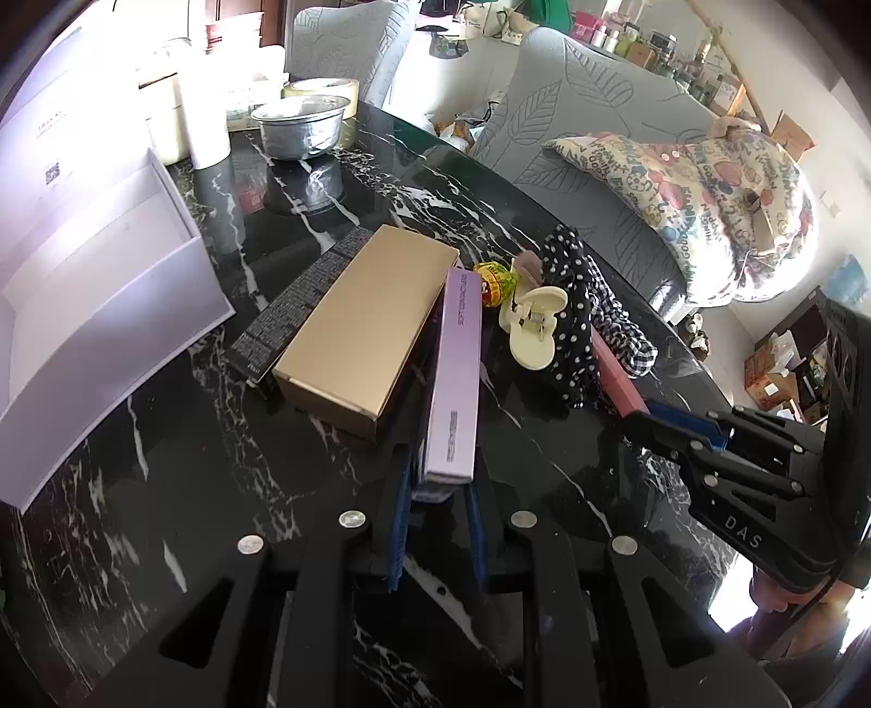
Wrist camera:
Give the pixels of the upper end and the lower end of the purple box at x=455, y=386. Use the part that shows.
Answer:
x=467, y=269 and x=442, y=503
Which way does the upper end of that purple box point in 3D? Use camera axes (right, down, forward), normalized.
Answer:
(0.12, -0.84, 0.53)
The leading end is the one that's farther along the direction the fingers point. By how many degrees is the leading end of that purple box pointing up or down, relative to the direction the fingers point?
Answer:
Up by 45°.
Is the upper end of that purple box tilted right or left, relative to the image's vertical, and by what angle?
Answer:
Right by 6°.
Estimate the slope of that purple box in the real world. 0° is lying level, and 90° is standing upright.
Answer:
2°.
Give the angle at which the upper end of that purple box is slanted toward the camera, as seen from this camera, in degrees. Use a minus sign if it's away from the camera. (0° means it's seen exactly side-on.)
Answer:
-31
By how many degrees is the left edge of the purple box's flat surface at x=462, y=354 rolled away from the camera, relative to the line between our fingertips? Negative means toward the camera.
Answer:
-7
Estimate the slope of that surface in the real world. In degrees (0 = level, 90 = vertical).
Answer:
2°.
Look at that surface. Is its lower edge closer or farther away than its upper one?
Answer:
Closer.
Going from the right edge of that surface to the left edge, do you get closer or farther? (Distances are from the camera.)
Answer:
Closer.
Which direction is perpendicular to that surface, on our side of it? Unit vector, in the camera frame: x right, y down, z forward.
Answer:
(0.14, -0.54, -0.83)
